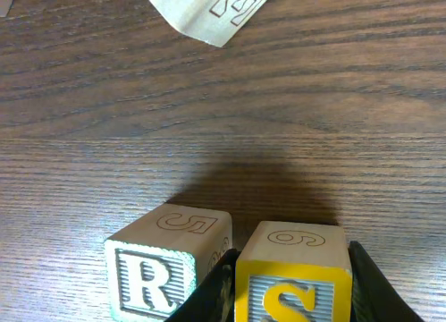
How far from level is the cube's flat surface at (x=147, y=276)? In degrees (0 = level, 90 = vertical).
1°.
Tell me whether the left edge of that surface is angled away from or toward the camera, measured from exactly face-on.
Away from the camera.
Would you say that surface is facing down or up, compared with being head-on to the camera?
Down.
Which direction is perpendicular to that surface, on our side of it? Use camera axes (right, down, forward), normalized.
x=-0.39, y=0.20, z=-0.90
